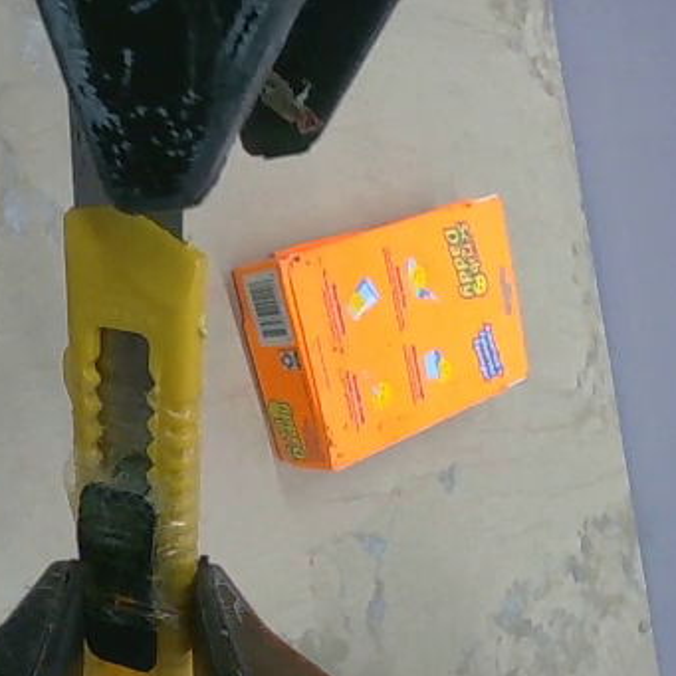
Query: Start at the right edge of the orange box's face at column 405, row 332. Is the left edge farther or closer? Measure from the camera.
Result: Closer.
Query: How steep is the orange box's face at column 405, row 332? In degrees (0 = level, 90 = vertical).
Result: 1 degree.
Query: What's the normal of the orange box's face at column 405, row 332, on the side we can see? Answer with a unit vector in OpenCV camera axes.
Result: x=0.68, y=-0.06, z=-0.73
